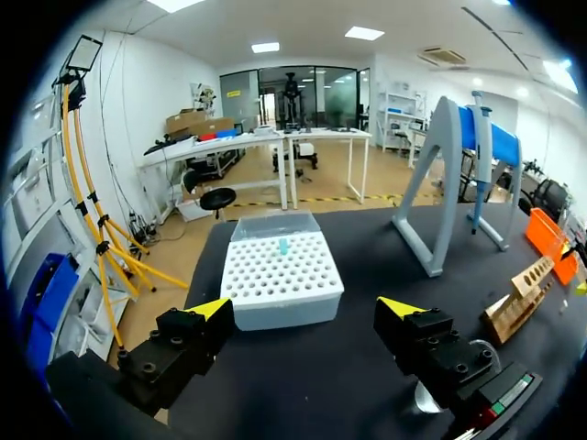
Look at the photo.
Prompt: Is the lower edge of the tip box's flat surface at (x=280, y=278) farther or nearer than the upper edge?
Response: nearer

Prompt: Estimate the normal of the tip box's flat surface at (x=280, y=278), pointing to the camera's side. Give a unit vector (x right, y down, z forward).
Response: [-0.04, -0.83, -0.55]

